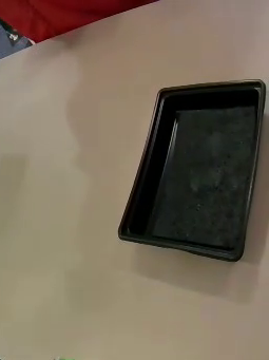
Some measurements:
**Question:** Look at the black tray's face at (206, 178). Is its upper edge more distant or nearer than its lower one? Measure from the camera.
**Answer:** More distant

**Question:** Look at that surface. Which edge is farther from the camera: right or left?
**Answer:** Left

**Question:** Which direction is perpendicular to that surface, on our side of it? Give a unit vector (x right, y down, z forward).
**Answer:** [-0.53, -0.49, -0.69]

